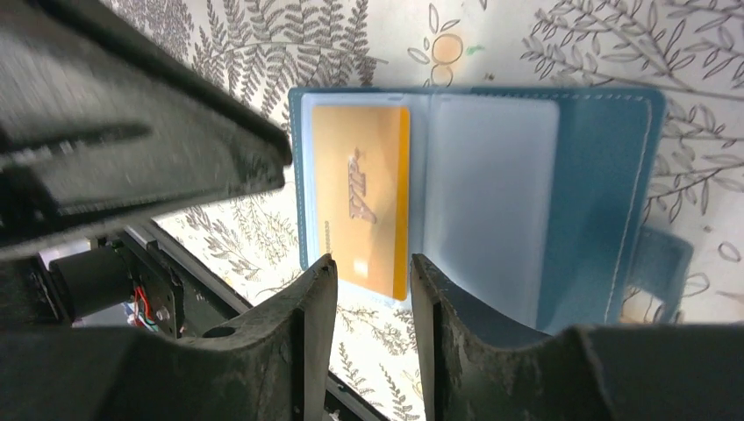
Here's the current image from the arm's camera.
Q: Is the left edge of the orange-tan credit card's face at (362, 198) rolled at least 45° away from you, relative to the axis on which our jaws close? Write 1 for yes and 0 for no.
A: 0
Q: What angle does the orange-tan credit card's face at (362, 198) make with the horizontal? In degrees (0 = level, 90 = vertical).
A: 1°
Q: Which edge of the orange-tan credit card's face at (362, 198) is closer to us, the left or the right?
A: the right edge
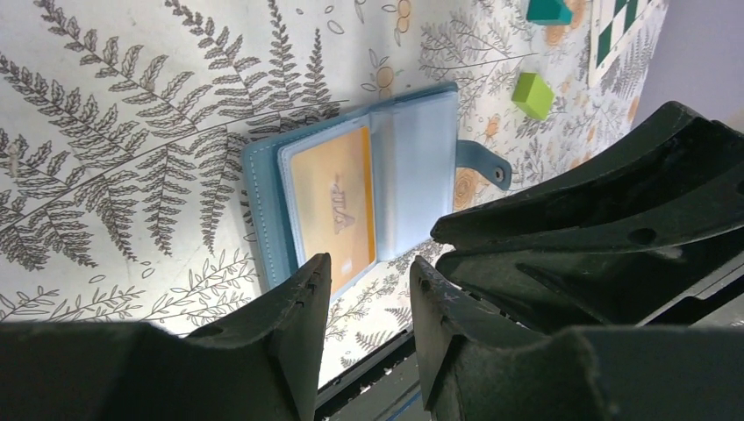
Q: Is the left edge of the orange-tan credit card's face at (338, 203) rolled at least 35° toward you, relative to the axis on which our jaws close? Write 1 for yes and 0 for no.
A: 1
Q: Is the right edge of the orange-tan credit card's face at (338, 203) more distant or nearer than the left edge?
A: more distant
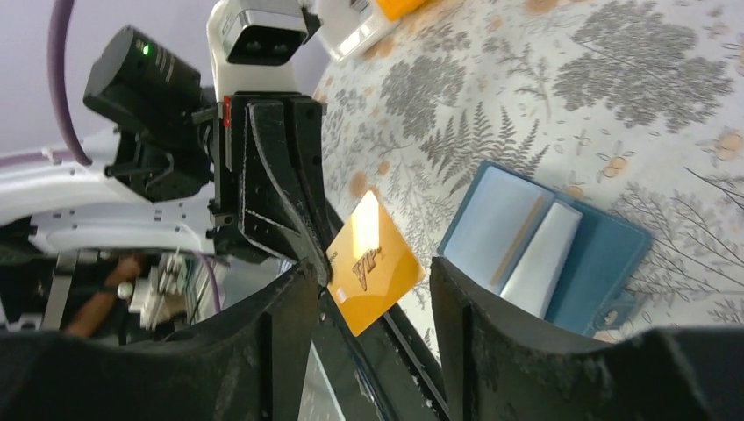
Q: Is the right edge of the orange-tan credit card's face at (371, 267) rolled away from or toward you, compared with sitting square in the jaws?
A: toward me
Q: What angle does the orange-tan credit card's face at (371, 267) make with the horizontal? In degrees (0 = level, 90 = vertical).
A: 19°
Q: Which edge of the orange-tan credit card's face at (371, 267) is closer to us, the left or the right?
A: the right edge
